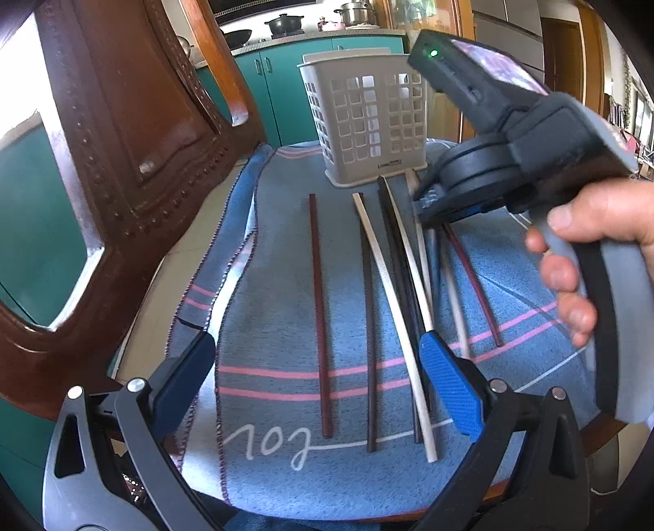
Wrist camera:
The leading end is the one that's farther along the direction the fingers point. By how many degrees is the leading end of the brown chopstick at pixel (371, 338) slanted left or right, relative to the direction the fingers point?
6° right
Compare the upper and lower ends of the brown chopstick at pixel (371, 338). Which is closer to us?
The lower end
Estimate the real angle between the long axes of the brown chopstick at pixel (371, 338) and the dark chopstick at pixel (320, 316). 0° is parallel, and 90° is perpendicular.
8°
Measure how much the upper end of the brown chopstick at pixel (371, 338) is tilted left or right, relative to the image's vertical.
2° left
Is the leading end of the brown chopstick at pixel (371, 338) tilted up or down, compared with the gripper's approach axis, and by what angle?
29° up
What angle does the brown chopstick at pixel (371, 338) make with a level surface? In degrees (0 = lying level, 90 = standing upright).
1°
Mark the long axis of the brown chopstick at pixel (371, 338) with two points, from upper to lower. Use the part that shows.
(363, 224) and (371, 452)
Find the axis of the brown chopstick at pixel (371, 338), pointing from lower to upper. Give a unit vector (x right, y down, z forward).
(0.06, -0.71, 0.71)
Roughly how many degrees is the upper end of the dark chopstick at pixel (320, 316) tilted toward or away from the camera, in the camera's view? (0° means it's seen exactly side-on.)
44° away from the camera
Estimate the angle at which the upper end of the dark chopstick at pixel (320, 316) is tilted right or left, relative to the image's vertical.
4° left
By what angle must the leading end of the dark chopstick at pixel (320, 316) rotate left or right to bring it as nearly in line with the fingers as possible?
Turn it 3° right
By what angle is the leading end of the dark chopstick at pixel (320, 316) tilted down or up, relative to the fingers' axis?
29° up
